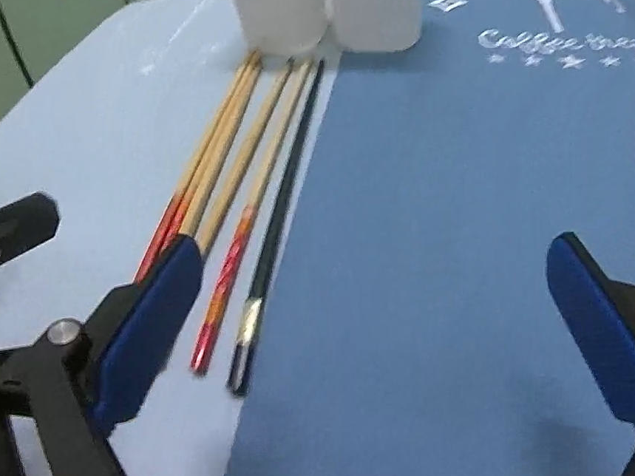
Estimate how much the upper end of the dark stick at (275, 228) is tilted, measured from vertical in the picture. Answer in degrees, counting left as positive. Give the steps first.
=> Ends: upper (323, 61); lower (234, 395)
Result: -15
